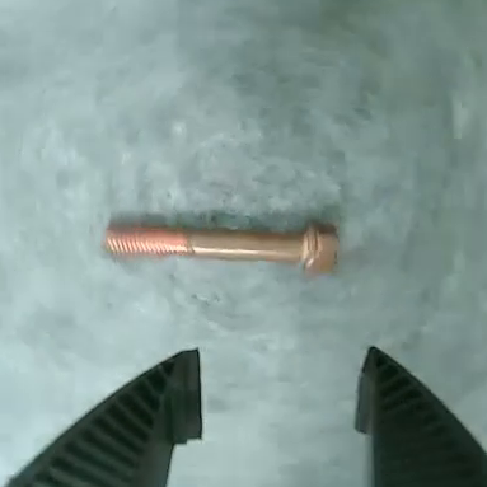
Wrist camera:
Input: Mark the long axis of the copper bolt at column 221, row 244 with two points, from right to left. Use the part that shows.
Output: column 336, row 251 and column 105, row 238
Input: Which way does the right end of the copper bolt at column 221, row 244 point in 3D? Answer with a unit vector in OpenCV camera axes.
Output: x=1.00, y=0.06, z=0.06
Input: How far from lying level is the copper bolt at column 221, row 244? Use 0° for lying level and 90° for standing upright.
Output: 0 deg
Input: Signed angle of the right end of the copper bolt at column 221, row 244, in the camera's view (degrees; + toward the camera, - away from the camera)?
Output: -1
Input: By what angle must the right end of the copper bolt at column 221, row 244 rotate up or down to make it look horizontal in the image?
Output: turn it 3 deg up
